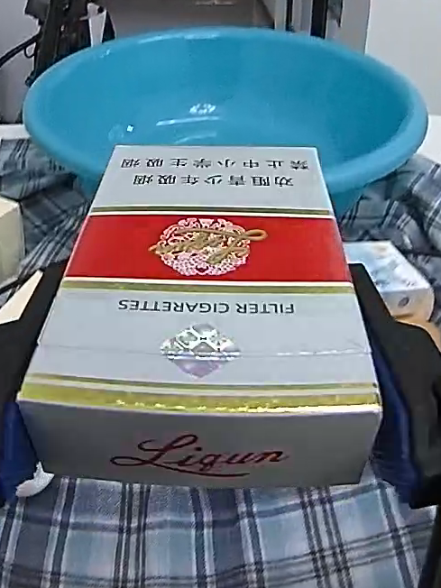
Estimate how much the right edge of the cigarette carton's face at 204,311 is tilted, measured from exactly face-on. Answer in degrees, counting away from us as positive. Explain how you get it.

Normal (right, down, forward): [0.01, -0.72, -0.70]
Result: -1

